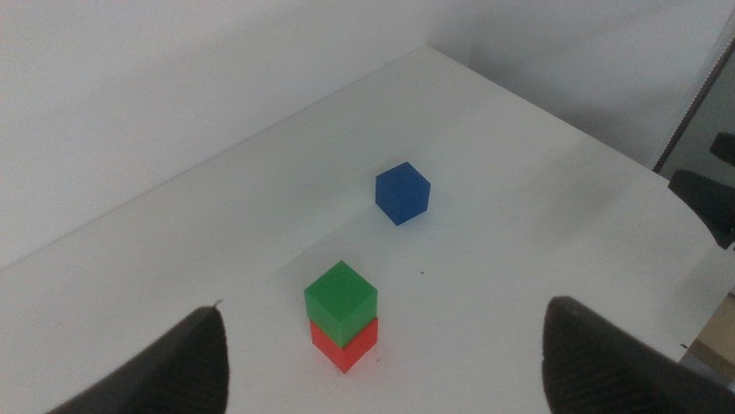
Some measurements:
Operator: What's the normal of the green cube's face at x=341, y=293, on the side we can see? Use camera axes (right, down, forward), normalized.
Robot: x=-0.01, y=-0.61, z=-0.79
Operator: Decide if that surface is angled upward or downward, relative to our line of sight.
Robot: upward
